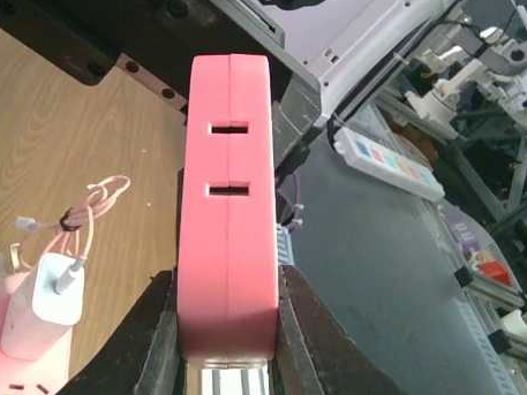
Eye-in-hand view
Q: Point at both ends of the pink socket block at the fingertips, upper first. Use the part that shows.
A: (232, 55) and (223, 367)
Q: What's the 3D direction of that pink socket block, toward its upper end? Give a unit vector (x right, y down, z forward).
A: (0.00, -0.94, 0.34)
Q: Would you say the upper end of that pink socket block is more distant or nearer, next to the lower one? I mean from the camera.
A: more distant
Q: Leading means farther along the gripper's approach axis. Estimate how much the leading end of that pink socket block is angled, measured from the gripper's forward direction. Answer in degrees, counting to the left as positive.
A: -3
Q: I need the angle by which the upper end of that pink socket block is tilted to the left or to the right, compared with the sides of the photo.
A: right by 2 deg
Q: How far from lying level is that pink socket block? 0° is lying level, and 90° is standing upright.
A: 24 deg
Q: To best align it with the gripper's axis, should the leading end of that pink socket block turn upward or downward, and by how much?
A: turn it down by 37 deg
